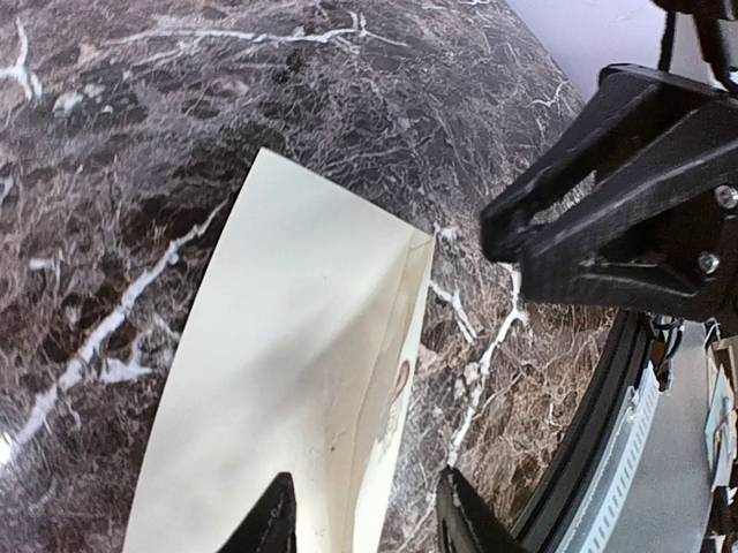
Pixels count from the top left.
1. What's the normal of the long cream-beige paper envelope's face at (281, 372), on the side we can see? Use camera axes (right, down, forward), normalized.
[0.51, -0.28, -0.81]
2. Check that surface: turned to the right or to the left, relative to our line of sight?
To the right
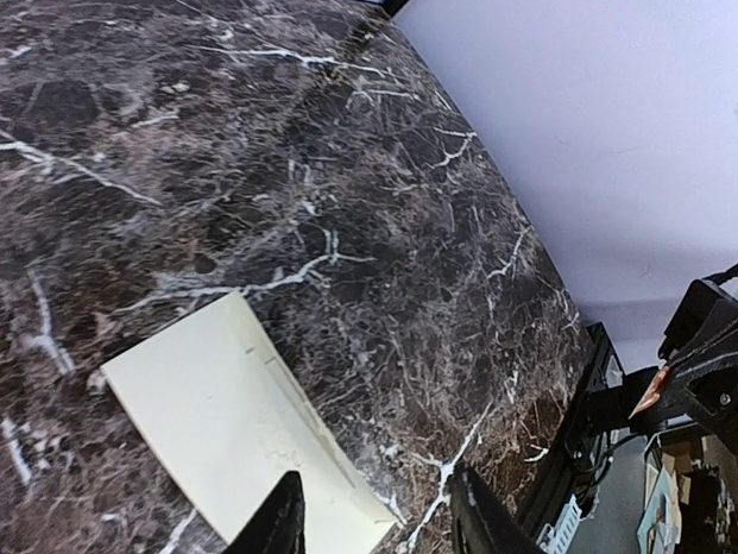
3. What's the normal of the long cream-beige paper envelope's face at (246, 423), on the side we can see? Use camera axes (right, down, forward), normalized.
[0.58, -0.35, -0.74]
